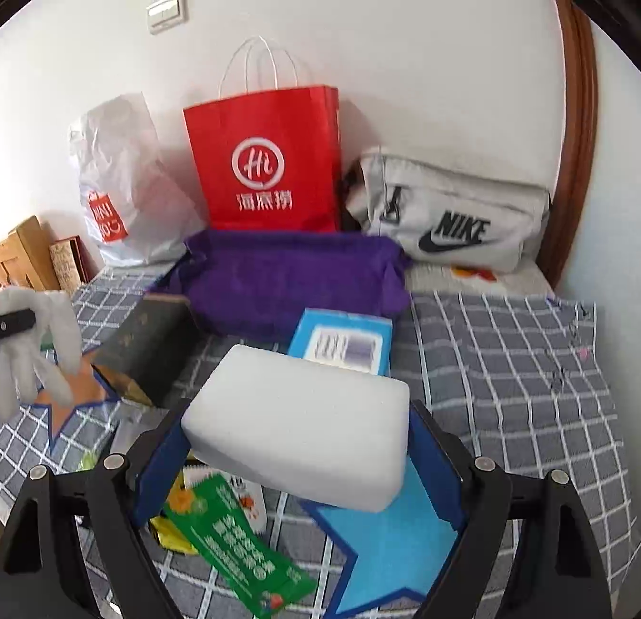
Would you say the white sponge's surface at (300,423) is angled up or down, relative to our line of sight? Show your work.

Normal (right, down, forward): (0.05, -0.80, -0.60)
Result: Up

